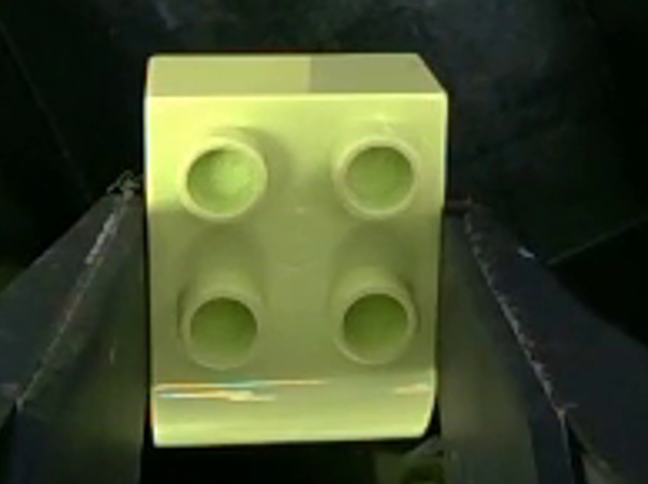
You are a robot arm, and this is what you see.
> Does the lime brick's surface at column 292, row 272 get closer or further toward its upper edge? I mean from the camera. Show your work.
Normal (right, down, forward): [0.07, 0.28, -0.96]
Result: closer
